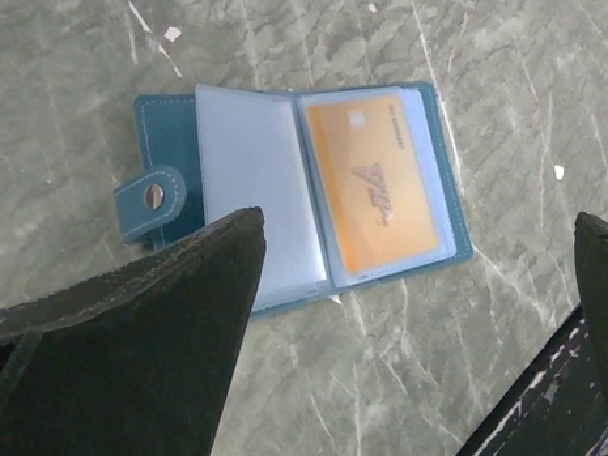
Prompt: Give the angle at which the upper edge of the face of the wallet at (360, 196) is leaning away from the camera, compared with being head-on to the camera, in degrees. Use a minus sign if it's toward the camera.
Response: 10

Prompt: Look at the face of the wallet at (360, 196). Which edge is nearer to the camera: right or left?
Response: the left edge

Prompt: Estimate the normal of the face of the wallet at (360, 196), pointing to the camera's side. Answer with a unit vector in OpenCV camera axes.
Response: [0.30, -0.11, -0.95]

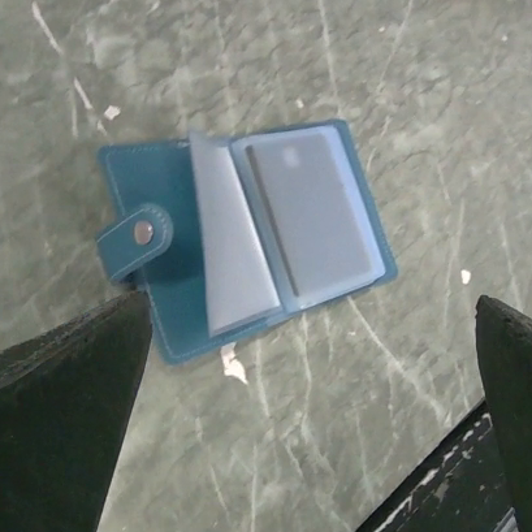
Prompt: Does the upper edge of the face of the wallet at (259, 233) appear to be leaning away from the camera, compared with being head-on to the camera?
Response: yep

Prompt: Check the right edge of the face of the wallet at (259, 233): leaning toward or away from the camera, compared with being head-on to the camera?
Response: away from the camera

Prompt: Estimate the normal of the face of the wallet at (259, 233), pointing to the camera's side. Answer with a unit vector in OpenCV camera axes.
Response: [0.48, -0.25, -0.84]

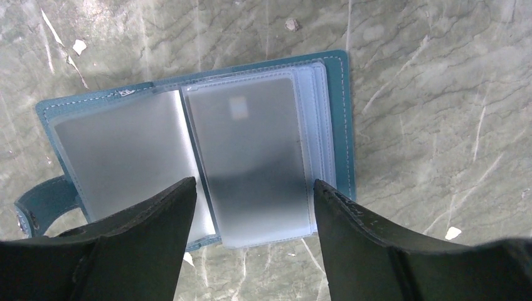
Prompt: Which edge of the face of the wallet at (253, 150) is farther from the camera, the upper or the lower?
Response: the lower edge

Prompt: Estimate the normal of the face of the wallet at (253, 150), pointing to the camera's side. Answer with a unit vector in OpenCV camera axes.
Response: [0.02, 0.33, -0.94]

